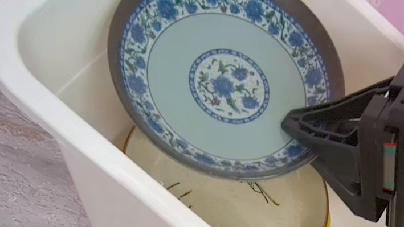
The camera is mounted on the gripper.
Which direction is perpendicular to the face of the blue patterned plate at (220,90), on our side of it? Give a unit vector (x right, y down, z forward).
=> x=0.08, y=-0.55, z=-0.83
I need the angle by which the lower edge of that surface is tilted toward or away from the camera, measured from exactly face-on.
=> Toward the camera by 36 deg
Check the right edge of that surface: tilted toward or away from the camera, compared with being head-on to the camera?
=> Away from the camera
